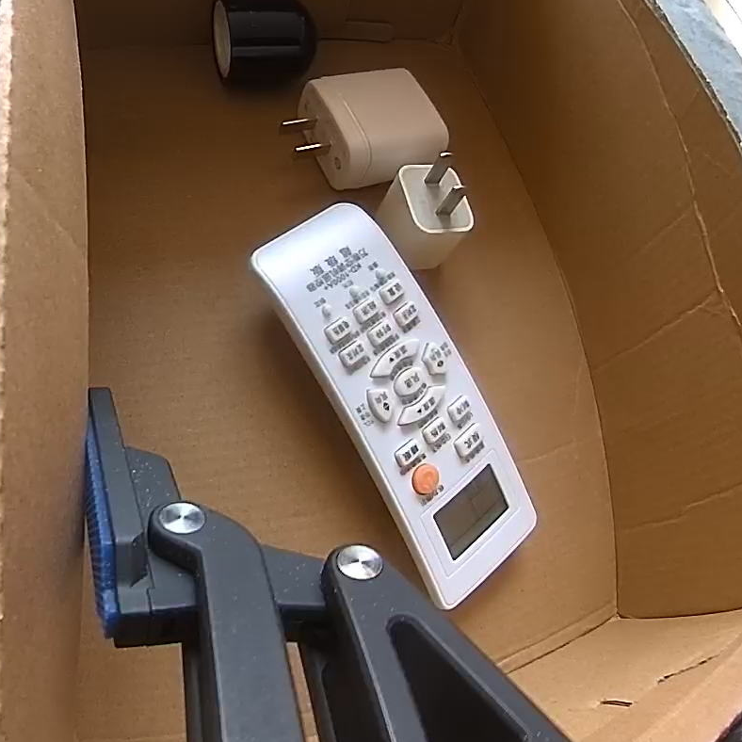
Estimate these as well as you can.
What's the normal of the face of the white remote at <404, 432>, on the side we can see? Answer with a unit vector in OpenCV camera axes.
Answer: x=0.44, y=-0.18, z=-0.88
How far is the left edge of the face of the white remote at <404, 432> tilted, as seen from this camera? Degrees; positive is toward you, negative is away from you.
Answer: 30
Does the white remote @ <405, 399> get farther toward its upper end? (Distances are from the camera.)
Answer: nope
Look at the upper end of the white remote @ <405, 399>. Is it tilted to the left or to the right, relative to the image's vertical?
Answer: to the left
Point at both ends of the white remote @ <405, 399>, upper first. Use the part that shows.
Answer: <296, 222> and <492, 583>
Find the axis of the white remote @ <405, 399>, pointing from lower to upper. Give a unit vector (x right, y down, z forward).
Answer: x=-0.53, y=-0.84, z=-0.09
